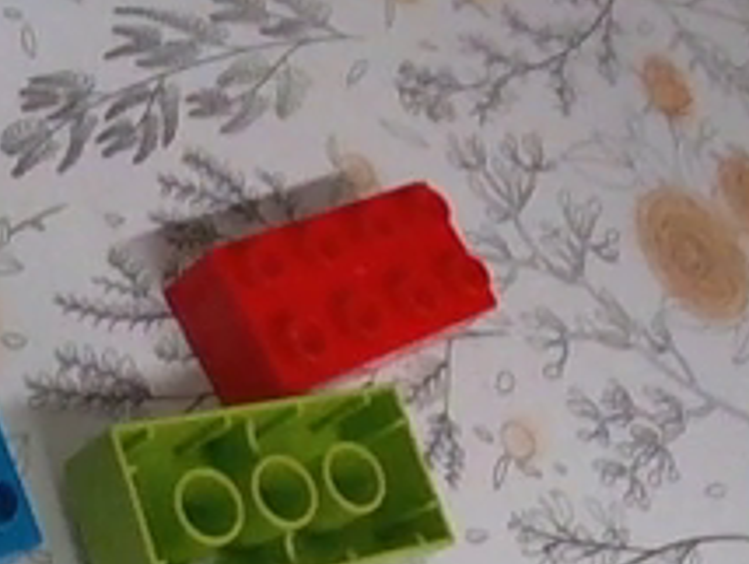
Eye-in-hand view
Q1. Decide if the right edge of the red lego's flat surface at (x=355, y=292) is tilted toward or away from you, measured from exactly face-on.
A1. Away.

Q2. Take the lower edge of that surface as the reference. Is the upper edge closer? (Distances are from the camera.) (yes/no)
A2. No.

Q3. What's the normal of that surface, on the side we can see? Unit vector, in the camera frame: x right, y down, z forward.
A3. (0.54, -0.47, -0.70)

